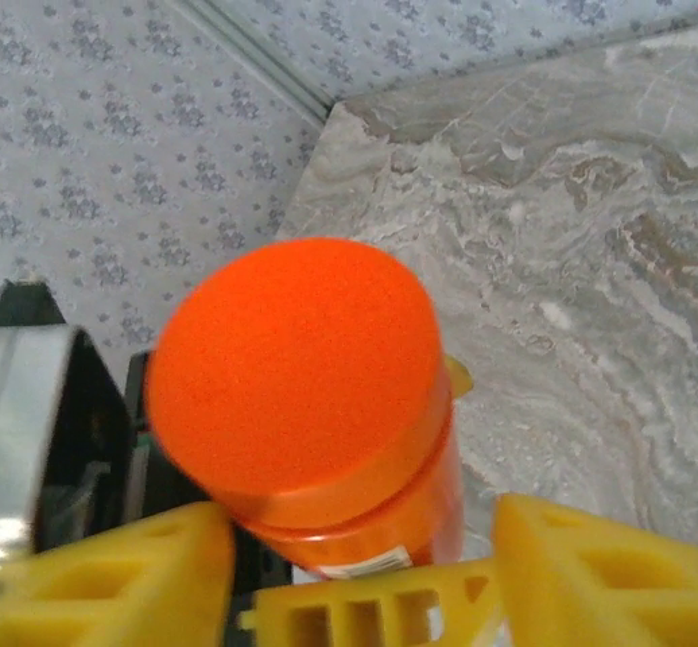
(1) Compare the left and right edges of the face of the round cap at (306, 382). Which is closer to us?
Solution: the right edge
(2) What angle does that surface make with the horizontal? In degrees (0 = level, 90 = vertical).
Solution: 35 degrees
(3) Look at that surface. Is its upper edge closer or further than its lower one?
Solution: further
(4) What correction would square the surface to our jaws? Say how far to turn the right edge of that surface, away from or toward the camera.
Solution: turn it away from the camera by 5 degrees
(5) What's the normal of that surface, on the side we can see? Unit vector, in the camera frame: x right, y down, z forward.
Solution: [-0.12, -0.58, -0.81]
